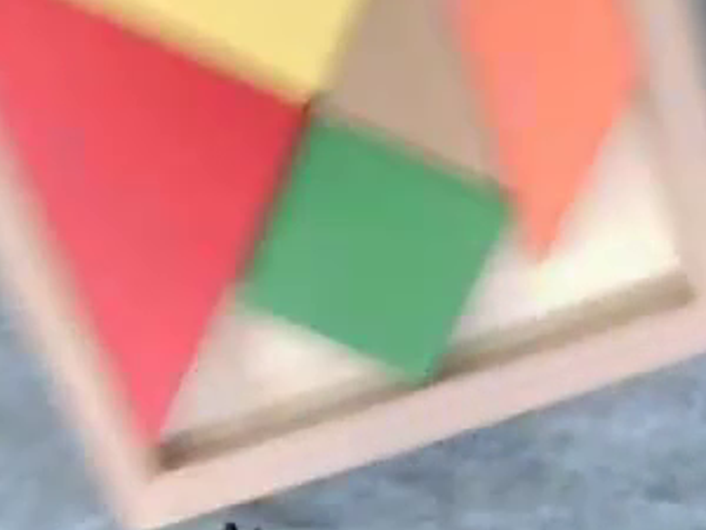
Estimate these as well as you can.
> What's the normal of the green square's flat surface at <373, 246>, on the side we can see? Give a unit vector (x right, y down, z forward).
x=0.05, y=0.28, z=-0.96
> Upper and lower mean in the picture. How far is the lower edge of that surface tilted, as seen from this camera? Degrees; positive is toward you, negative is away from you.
-15
